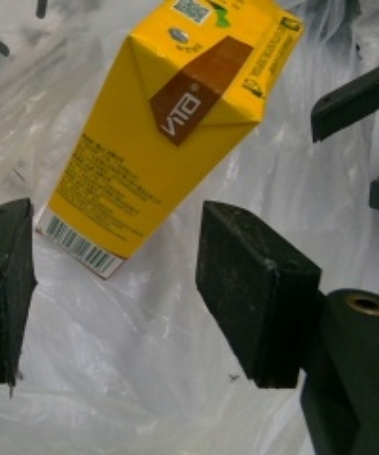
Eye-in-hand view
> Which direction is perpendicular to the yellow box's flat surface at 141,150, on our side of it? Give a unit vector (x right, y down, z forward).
x=-0.32, y=0.66, z=-0.68
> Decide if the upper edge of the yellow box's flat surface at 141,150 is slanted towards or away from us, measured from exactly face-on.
Towards
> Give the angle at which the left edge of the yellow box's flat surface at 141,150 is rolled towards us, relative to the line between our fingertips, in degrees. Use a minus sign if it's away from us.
-29
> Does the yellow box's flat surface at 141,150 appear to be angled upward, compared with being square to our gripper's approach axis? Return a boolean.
False
